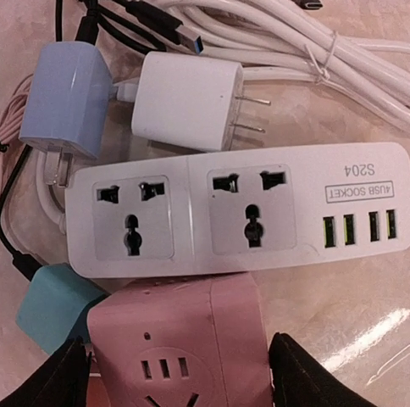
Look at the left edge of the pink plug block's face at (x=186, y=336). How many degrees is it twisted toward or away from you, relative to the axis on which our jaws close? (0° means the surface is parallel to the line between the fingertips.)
Away by 6 degrees.

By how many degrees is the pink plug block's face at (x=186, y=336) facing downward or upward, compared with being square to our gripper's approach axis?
Up by 30 degrees.

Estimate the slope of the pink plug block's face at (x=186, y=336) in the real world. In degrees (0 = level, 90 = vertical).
3 degrees.

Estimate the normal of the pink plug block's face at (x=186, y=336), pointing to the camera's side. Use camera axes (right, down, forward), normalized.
x=0.00, y=-0.07, z=-1.00

